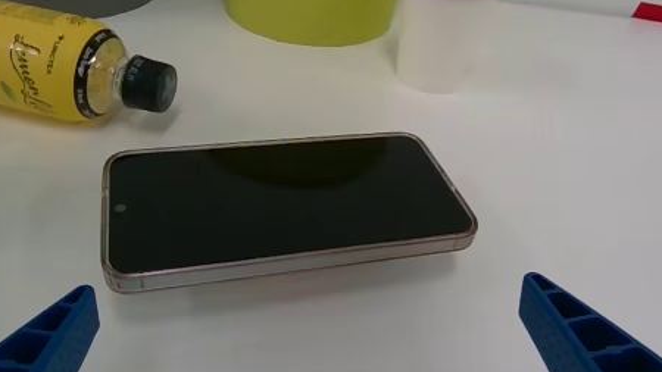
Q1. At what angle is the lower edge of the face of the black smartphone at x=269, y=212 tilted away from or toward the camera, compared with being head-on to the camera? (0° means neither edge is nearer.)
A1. 48° toward the camera

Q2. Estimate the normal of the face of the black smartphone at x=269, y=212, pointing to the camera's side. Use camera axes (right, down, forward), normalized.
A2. x=0.13, y=-0.77, z=-0.63

